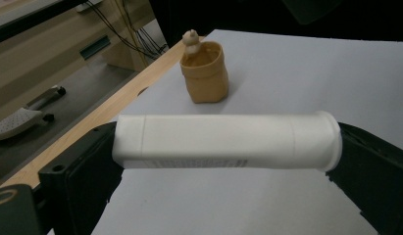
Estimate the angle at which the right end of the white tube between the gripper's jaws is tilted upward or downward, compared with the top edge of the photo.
0°.
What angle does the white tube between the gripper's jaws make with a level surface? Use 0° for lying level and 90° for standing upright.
15°.
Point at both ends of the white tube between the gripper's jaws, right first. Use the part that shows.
341,142 and 113,141
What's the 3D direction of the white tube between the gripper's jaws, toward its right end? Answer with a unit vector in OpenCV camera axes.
(1.00, 0.01, 0.03)
